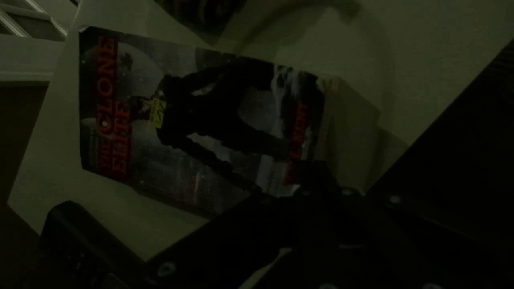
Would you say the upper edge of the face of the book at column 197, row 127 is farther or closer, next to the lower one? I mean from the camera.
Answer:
Closer.
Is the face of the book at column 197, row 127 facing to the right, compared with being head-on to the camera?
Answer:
No.
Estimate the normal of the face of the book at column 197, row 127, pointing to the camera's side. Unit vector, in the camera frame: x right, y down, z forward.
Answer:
[-0.30, 0.21, -0.93]
